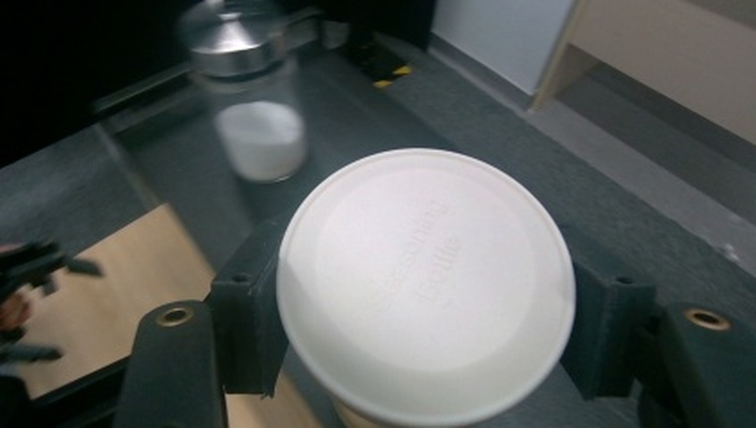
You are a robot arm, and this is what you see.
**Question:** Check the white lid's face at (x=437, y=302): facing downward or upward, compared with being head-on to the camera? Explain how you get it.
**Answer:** Normal (right, down, forward): [-0.04, -0.56, -0.83]
Result: up

